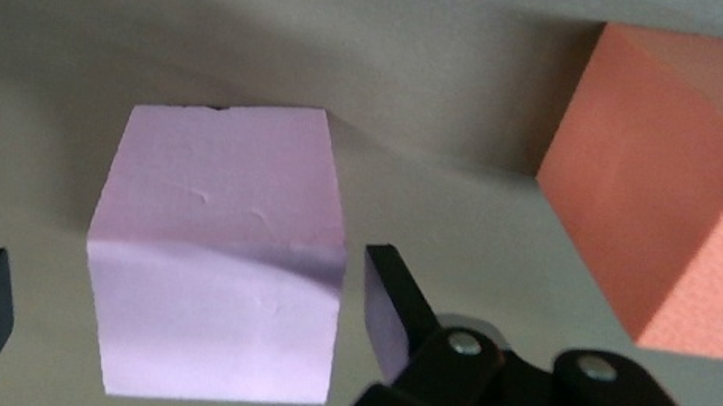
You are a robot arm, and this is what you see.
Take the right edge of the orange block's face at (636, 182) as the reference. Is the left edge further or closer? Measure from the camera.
further
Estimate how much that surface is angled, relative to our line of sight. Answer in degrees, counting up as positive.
7
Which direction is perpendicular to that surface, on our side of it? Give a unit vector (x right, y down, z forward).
[-0.96, -0.10, -0.28]
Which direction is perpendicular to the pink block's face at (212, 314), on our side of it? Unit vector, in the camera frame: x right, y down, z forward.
[0.13, 0.65, -0.75]
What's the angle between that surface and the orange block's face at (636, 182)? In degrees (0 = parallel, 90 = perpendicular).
89 degrees
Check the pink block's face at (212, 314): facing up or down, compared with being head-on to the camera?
down
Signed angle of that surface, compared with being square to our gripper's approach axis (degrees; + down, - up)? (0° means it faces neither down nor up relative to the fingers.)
18
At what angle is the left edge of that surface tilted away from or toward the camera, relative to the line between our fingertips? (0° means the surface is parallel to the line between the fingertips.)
away from the camera by 4 degrees
